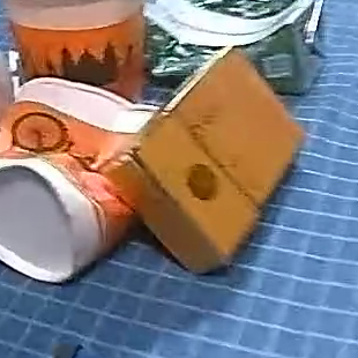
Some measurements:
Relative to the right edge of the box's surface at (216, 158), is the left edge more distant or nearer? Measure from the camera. Nearer.
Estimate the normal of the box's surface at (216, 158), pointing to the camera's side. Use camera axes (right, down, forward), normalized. x=0.61, y=-0.35, z=-0.71
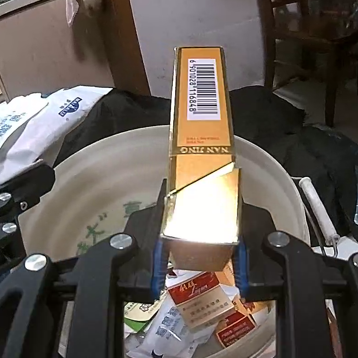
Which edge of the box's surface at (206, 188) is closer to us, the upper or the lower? The lower edge.
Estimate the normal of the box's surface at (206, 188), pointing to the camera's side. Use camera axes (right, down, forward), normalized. x=-0.13, y=-0.35, z=-0.93
